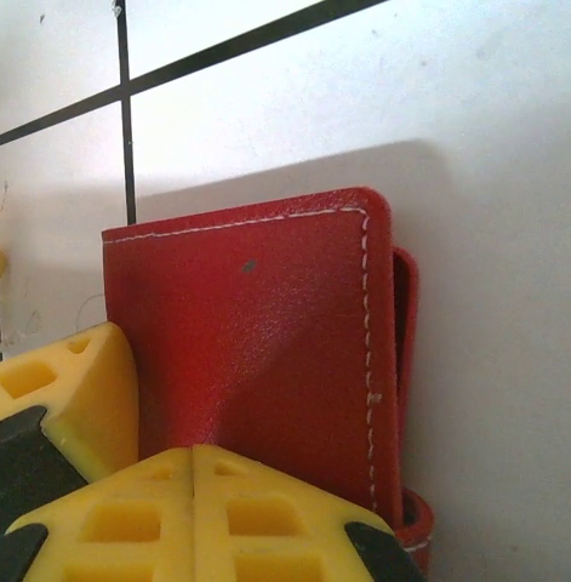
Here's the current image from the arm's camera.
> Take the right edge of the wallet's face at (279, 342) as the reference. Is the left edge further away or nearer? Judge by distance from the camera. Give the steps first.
Normal (right, down, forward): x=-0.58, y=0.11, z=-0.81
Result: Further away.
